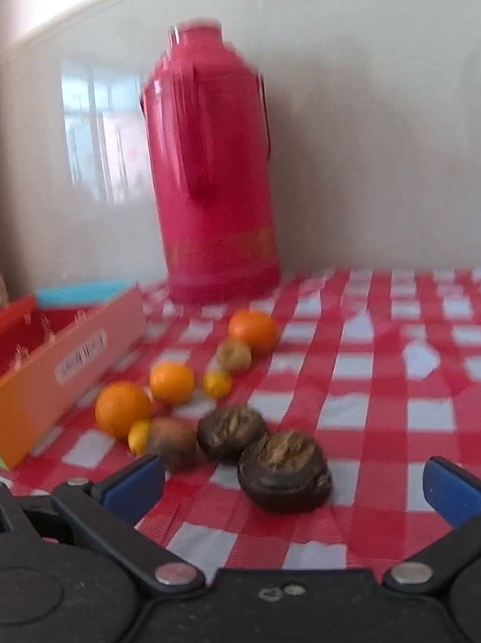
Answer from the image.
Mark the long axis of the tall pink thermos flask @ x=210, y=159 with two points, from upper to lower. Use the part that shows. x=195, y=21 and x=232, y=300
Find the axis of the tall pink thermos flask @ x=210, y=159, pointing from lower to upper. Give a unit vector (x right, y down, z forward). (-0.16, -0.90, -0.40)
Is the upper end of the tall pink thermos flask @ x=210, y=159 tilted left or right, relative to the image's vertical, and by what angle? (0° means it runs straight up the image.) left by 8°
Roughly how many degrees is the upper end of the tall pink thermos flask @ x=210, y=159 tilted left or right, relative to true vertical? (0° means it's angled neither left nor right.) 0°
